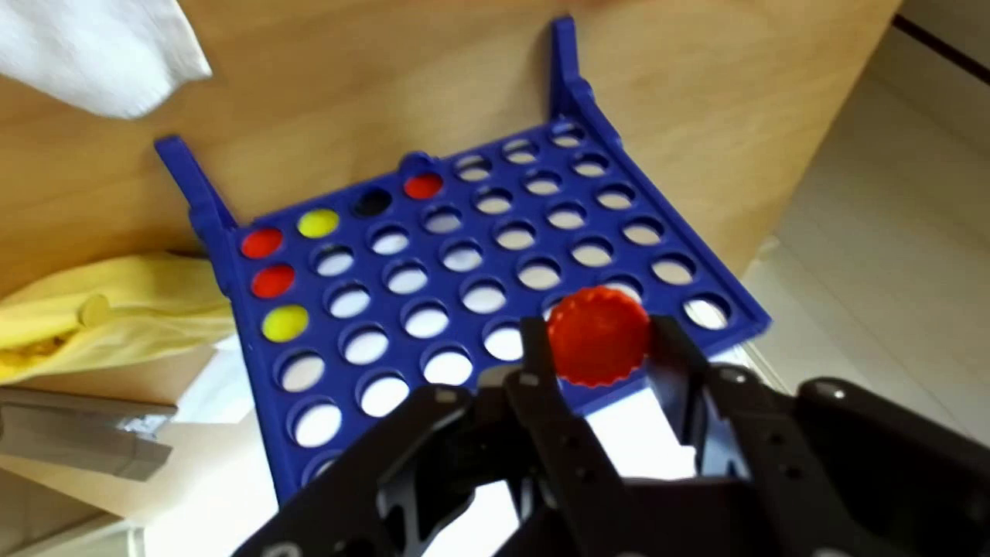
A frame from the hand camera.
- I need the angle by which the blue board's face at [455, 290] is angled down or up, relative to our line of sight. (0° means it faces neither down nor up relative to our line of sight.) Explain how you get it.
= Normal (right, down, forward): x=-0.07, y=-0.58, z=-0.81
Result: 35 degrees up
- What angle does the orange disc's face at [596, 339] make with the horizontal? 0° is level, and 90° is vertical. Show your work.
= Normal (right, down, forward): x=-0.02, y=0.27, z=-0.96
Up: x=0.42, y=0.74, z=-0.53
Result: 45 degrees
